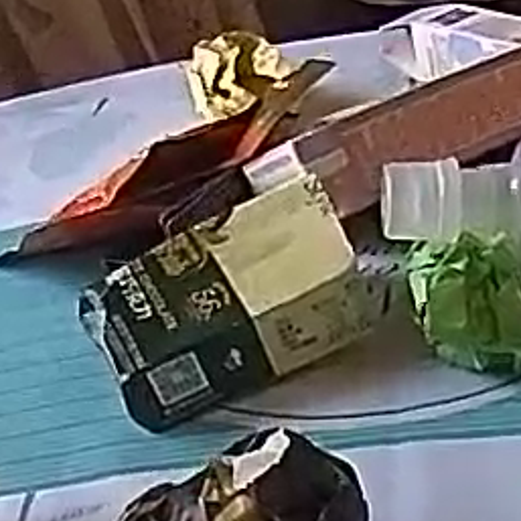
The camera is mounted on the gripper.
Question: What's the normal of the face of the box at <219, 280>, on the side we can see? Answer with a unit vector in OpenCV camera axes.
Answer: (-0.25, -0.52, -0.82)

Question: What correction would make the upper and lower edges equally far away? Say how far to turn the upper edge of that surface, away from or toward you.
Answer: Turn it toward me by 32 degrees.

